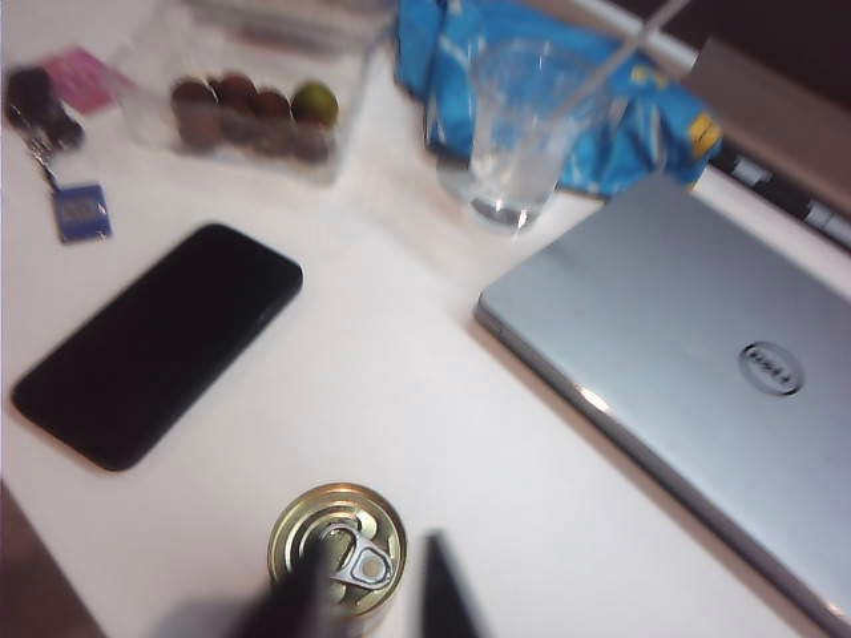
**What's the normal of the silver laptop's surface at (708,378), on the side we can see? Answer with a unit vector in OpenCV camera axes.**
(0.14, -0.59, -0.79)

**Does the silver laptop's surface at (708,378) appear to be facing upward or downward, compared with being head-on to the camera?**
upward

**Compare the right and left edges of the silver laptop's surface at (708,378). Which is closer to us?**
the left edge

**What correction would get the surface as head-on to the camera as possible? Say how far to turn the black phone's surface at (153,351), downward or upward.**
turn it downward by 34 degrees

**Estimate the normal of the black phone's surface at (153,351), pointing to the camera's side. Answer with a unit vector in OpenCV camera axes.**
(0.13, -0.58, -0.80)

